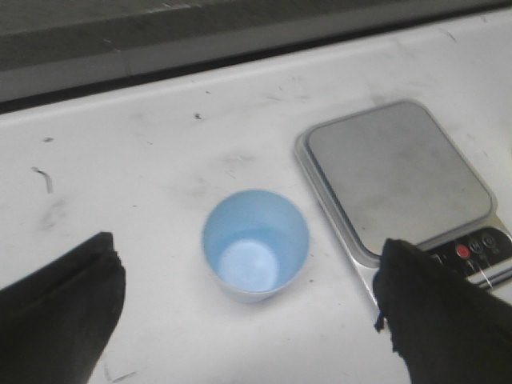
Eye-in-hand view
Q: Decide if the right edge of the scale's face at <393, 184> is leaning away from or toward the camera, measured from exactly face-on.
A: away
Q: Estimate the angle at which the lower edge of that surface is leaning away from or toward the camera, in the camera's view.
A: 30° toward
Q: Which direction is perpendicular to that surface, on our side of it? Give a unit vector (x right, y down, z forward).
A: x=0.09, y=-0.45, z=-0.89
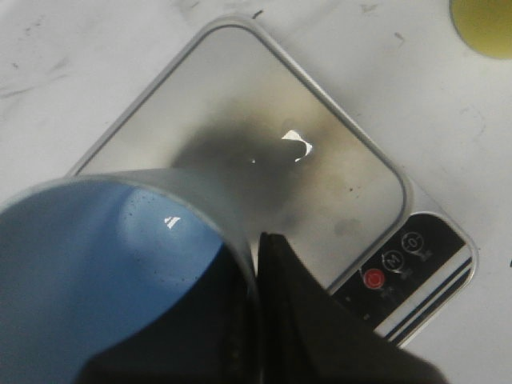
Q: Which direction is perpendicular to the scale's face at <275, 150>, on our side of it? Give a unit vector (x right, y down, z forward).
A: x=-0.04, y=0.09, z=-1.00
